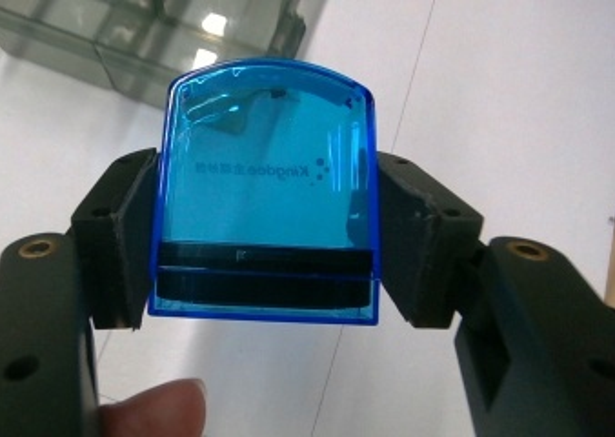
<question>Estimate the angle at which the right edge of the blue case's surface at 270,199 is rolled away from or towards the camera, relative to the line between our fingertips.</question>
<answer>1° towards the camera</answer>
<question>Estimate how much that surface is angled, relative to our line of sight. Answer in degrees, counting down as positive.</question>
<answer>-14</answer>
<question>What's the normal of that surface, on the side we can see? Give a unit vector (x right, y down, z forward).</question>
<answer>[0.17, -0.20, -0.97]</answer>
